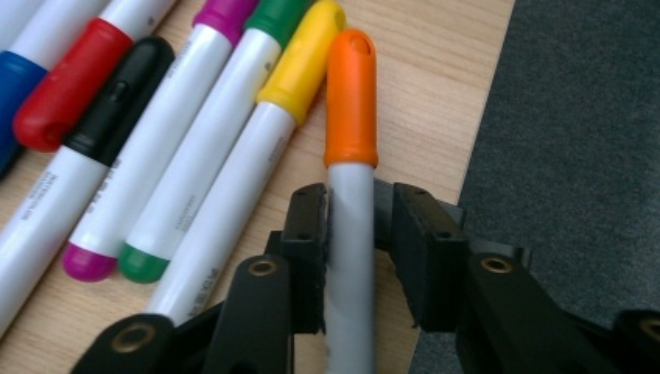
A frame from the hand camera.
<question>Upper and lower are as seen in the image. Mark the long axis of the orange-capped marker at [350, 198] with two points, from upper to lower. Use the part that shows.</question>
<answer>[349, 30] and [351, 372]</answer>
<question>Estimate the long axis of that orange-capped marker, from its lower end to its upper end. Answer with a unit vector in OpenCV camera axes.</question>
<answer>x=0.01, y=-0.99, z=0.17</answer>
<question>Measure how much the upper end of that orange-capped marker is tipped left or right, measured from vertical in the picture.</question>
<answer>0°.</answer>
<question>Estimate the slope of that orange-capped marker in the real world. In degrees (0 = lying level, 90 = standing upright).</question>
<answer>2°.</answer>
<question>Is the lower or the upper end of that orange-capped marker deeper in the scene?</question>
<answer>Upper.</answer>
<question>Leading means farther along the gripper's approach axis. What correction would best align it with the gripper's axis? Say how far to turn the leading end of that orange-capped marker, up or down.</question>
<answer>Turn it 62° down.</answer>
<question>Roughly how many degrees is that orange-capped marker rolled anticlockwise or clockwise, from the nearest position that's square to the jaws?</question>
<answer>0°.</answer>
